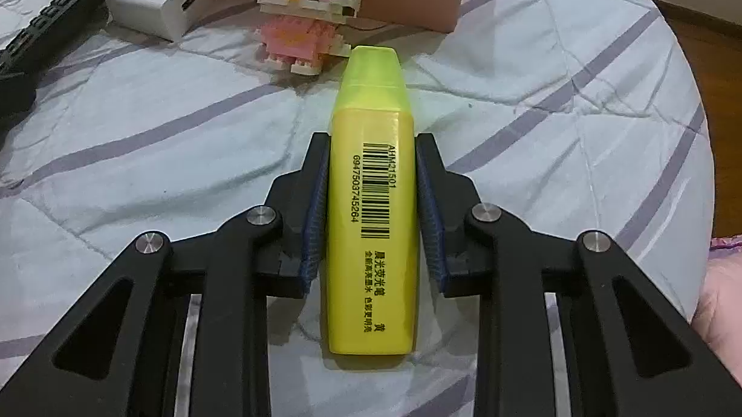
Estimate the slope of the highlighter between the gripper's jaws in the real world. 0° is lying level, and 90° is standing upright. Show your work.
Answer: Ends: upper (371, 46); lower (372, 357)
Axis, lower to upper (right, down, forward): x=0.00, y=-0.97, z=0.25
Up: x=0.02, y=-0.38, z=-0.93
Result: 8°
